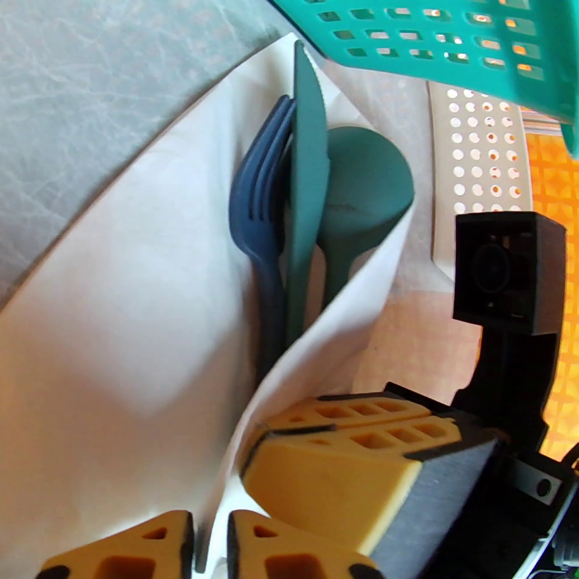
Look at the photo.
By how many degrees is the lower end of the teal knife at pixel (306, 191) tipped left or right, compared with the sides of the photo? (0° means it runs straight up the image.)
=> 4° left.
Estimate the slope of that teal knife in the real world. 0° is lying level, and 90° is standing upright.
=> 4°.
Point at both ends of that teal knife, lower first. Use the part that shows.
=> (290, 346) and (311, 41)
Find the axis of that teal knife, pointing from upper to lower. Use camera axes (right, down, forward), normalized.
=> x=-0.11, y=0.99, z=0.11
